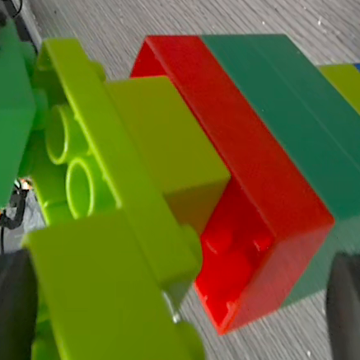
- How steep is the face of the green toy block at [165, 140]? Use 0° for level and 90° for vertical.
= 86°
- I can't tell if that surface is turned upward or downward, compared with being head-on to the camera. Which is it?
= upward
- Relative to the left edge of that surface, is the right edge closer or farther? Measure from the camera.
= farther
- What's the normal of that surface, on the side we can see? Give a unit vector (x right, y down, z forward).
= [0.32, -0.62, -0.72]
